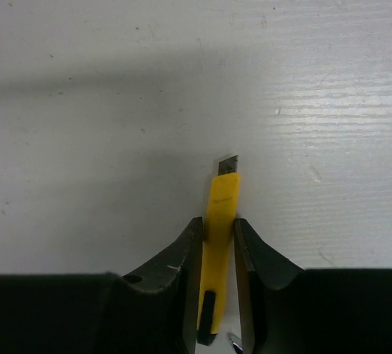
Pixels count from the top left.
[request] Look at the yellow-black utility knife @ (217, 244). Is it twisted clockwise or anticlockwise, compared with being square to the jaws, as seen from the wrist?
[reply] Clockwise.
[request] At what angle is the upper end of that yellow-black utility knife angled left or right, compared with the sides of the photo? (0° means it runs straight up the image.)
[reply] 6° right.
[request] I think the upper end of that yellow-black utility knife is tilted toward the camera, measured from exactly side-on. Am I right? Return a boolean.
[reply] True
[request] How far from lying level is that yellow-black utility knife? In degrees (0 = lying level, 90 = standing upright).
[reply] 3°.
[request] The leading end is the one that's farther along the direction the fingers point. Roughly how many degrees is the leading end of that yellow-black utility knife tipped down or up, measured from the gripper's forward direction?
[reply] 50° up.
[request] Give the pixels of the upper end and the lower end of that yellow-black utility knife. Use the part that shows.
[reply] (227, 155) and (206, 344)
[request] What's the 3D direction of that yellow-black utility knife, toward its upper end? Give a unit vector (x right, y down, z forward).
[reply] [0.10, -0.98, -0.15]
